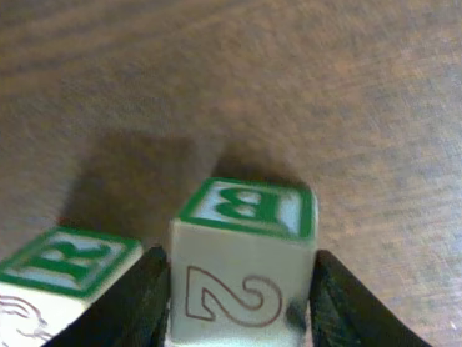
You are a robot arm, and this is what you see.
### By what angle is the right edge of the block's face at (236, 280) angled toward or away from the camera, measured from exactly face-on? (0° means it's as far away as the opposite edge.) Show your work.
Normal (right, down, forward): x=-0.12, y=0.24, z=-0.96
Result: Toward by 7°

